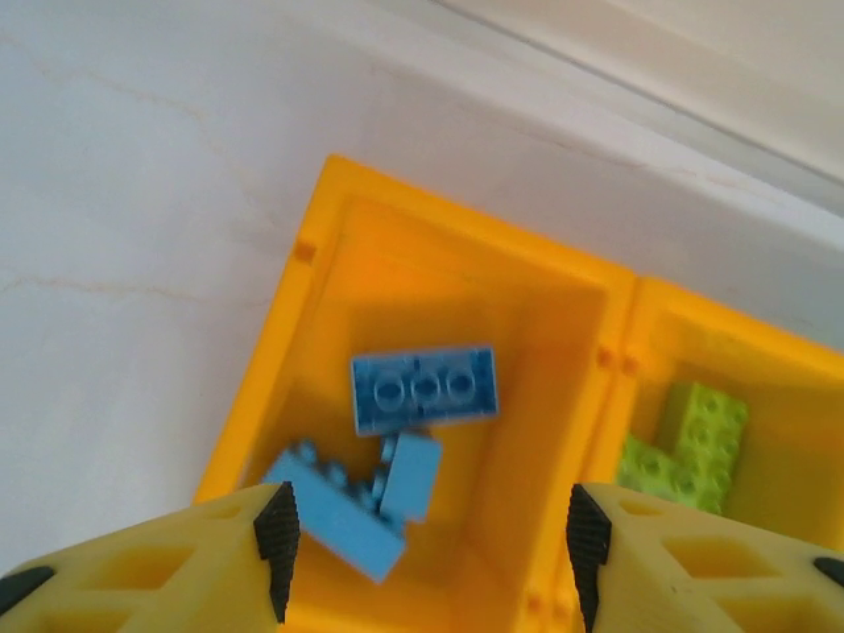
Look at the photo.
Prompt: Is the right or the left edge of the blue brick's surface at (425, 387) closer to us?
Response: Left

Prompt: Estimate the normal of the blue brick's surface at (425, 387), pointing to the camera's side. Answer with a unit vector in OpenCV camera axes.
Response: [0.15, -0.06, -0.99]

